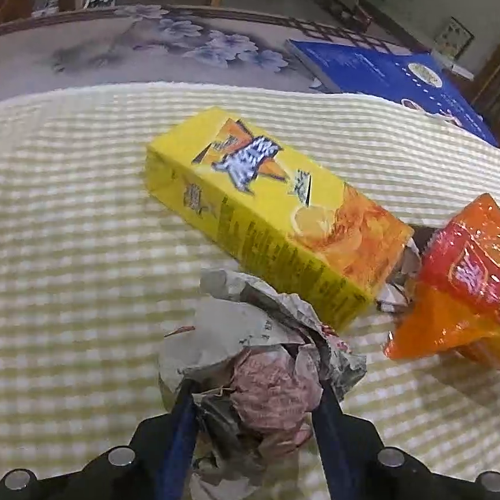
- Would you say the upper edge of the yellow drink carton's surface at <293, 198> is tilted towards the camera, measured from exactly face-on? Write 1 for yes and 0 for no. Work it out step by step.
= Normal (right, down, forward): (0.18, -0.55, -0.82)
Result: 0
